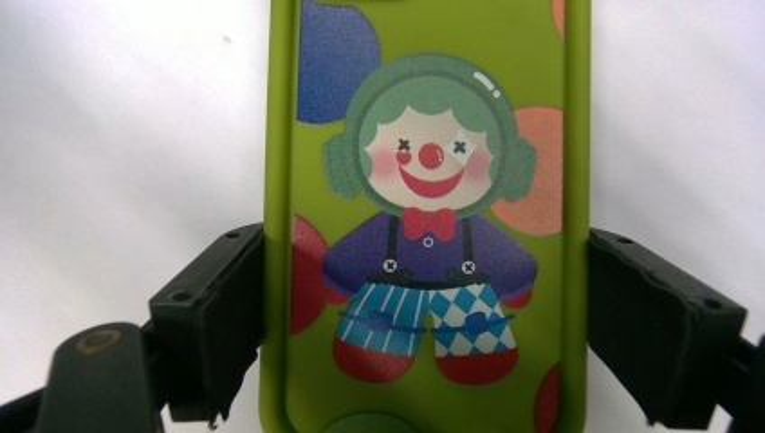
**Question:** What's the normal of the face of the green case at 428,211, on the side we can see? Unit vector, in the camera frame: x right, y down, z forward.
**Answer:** [-0.01, -0.06, -1.00]

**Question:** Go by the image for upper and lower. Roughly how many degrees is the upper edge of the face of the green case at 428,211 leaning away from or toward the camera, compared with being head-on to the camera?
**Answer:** 4 degrees away

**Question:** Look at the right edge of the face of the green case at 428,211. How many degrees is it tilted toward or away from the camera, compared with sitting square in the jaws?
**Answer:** 1 degree toward

